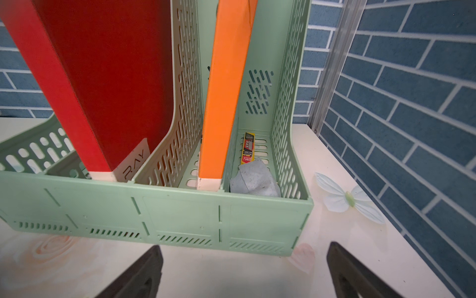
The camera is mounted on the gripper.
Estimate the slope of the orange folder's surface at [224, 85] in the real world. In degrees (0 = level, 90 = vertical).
87°
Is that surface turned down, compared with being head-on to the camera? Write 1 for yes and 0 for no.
1
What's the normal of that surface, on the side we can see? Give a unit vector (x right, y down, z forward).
(-0.02, 0.53, -0.85)
